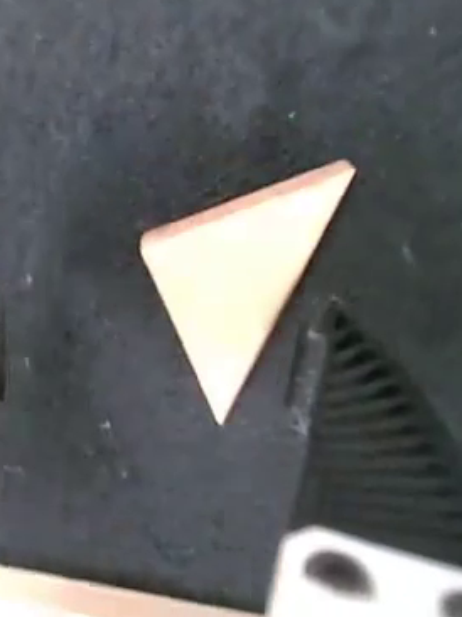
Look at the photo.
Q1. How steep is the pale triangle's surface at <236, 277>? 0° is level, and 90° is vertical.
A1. 1 deg

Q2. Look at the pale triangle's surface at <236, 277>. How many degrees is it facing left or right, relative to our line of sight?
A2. 8 deg right

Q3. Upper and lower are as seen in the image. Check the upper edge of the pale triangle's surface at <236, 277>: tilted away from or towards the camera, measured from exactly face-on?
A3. Towards

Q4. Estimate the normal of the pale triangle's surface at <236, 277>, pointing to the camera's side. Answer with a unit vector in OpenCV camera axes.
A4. x=0.12, y=0.42, z=-0.90

